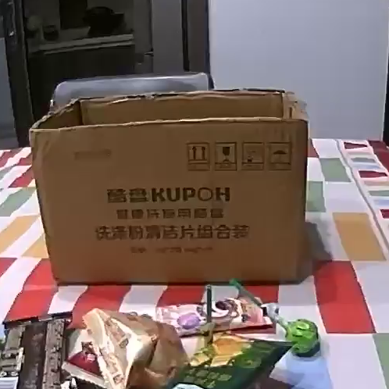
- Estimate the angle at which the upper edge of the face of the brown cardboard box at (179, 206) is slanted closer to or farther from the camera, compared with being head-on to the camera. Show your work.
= Normal (right, down, forward): x=-0.09, y=0.39, z=-0.92
Result: closer to the camera by 25 degrees
